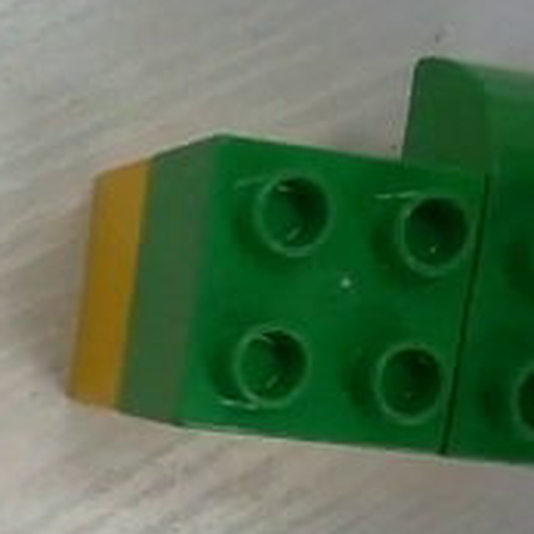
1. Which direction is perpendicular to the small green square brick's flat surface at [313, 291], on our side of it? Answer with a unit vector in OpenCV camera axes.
(0.38, -0.03, -0.92)
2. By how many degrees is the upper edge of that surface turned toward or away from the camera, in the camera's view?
away from the camera by 1°
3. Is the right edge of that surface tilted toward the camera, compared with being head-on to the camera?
no
